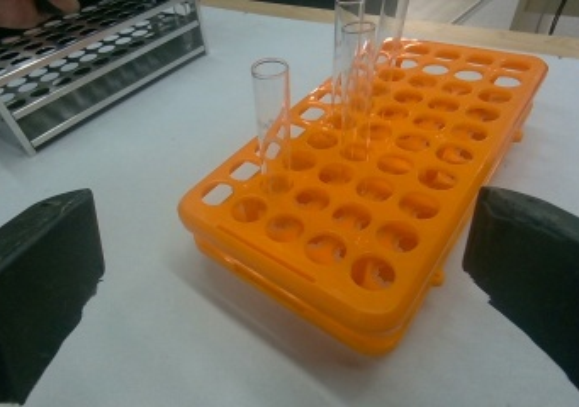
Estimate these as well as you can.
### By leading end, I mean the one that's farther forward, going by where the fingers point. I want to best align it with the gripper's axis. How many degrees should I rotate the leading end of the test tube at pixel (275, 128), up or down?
turn it 58° up

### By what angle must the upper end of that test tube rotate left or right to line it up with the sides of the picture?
turn it 4° right

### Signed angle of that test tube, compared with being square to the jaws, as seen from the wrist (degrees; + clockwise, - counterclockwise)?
-7

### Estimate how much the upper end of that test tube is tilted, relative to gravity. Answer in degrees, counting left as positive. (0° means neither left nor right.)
-2

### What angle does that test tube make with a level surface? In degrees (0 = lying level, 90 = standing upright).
84°

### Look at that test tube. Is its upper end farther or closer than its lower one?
closer

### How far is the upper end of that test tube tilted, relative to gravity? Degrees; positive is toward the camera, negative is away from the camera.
6

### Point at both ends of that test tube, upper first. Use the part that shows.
(269, 59) and (280, 193)

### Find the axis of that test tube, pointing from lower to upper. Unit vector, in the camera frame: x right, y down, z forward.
x=-0.03, y=-0.64, z=-0.77

